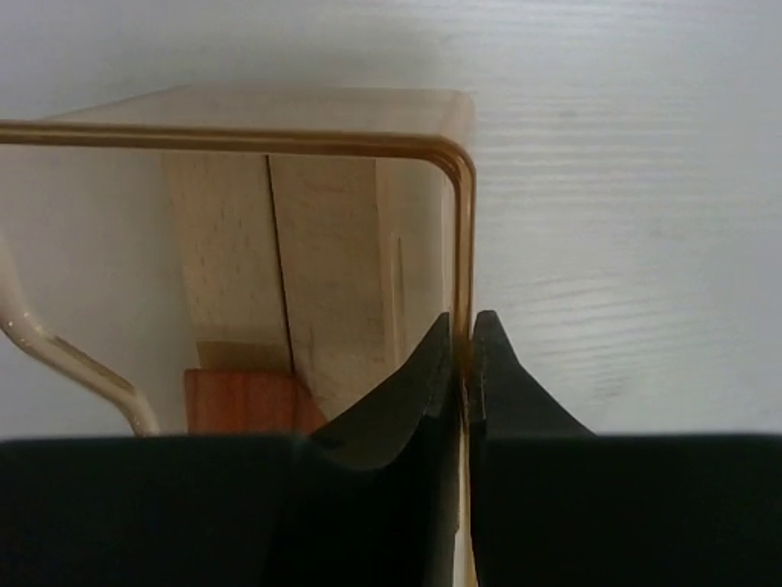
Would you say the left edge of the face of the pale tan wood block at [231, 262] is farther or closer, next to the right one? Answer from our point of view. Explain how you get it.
Normal (right, down, forward): [-0.22, 0.40, -0.89]
Result: Farther.
